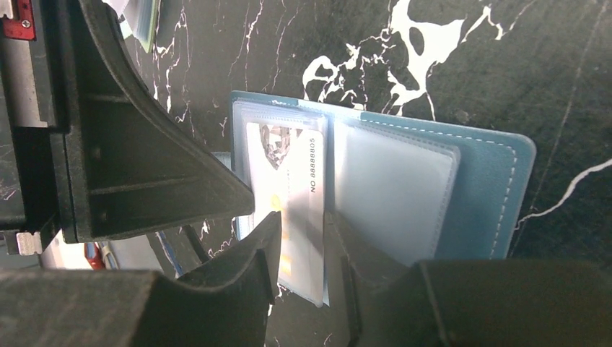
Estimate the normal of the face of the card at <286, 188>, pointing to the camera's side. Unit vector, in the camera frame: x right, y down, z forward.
x=-0.67, y=0.20, z=-0.72
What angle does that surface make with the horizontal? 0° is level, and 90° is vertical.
6°
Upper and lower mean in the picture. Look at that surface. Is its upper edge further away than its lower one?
no
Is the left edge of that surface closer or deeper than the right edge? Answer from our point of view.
deeper
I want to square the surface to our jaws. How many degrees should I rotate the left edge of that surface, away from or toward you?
turn it 43° toward me
